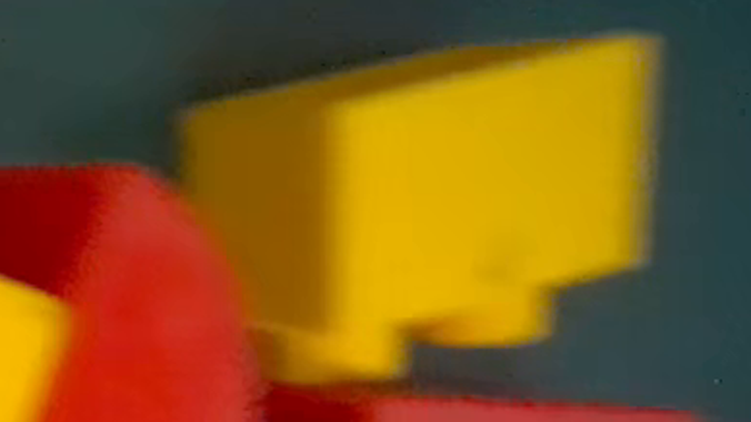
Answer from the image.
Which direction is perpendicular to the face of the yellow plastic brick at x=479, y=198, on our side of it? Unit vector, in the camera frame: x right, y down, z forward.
[0.78, 0.08, -0.62]

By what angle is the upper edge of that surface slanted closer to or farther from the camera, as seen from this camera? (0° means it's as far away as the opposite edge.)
Closer by 8 deg

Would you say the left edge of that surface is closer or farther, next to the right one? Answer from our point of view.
Closer

